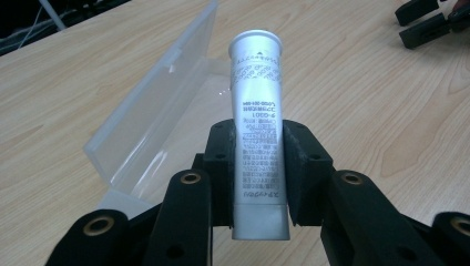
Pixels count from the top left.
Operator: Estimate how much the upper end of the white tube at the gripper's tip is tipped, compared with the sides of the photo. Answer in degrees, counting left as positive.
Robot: 3
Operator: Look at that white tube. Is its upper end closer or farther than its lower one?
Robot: Farther.
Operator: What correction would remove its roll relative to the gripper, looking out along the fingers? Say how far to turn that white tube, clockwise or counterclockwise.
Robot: Turn it 1° clockwise.
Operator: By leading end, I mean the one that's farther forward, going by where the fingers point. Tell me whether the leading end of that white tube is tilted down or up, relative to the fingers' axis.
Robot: Up.
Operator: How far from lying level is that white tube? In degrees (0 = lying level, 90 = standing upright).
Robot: 15°.
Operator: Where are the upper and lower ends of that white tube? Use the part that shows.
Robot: (x=252, y=30) and (x=263, y=239)
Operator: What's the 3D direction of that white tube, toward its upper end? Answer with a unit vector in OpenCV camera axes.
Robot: (-0.01, -0.93, 0.37)
